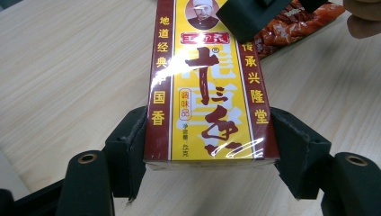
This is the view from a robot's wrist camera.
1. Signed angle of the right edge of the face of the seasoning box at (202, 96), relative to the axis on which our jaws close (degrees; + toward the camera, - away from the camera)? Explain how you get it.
Normal (right, down, forward): [0.01, -0.44, -0.90]
Line between the fingertips: [1.00, 0.00, 0.00]
Result: -1
